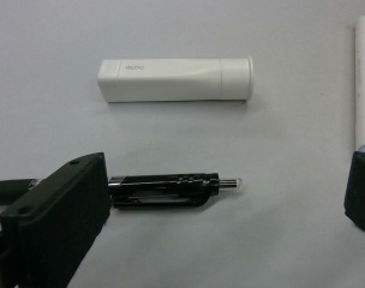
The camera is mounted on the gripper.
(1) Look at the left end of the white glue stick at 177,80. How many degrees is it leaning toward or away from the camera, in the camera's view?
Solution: 7 deg away from the camera
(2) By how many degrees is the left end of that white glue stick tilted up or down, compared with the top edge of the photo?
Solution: 1 deg up
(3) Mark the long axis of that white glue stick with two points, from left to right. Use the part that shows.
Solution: 97,78 and 253,81
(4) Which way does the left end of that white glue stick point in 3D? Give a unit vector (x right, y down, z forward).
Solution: [-1.00, -0.02, 0.09]
